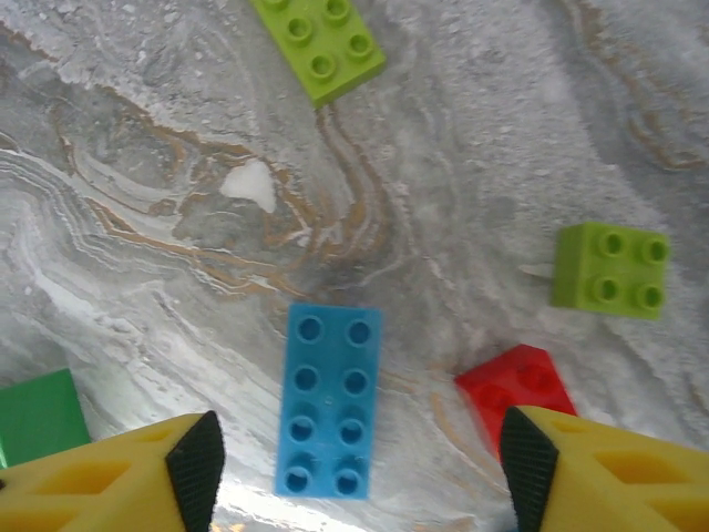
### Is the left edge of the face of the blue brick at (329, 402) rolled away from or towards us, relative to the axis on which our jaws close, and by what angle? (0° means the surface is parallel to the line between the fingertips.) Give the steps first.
Normal (right, down, forward): x=0.08, y=-0.03, z=-1.00
Line between the fingertips: x=1.00, y=-0.02, z=-0.01
Result: 5 deg towards

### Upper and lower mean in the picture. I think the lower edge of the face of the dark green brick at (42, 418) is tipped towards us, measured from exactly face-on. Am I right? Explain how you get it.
Normal (right, down, forward): x=0.95, y=-0.30, z=0.11
Result: yes

